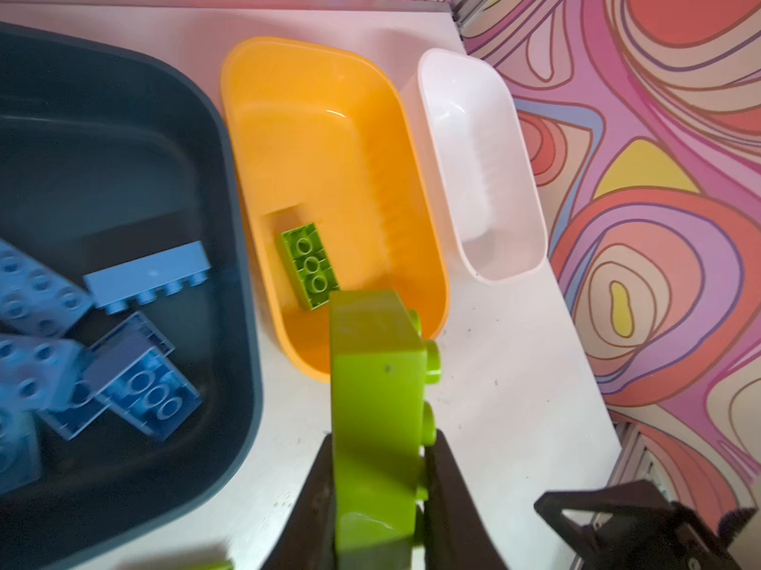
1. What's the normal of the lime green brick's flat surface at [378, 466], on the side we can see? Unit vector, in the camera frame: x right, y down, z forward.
(0.11, 0.32, -0.94)
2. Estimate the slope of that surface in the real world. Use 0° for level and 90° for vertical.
38°
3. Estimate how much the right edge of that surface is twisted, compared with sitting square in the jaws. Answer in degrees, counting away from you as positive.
4
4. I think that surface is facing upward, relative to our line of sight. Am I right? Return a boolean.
False
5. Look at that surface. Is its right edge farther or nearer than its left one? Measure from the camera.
Farther
